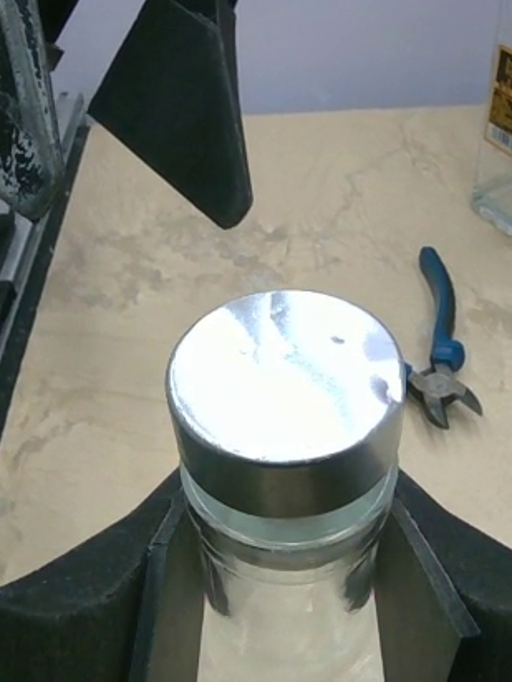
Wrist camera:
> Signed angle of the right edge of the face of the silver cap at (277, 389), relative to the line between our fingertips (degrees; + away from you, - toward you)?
-2
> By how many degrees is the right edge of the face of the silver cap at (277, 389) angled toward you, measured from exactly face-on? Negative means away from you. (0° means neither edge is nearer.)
4
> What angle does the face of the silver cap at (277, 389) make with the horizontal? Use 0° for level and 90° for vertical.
2°
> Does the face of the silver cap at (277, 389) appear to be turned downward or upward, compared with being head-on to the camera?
up
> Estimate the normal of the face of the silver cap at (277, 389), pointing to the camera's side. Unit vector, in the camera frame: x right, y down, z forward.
x=-0.07, y=-0.70, z=-0.71
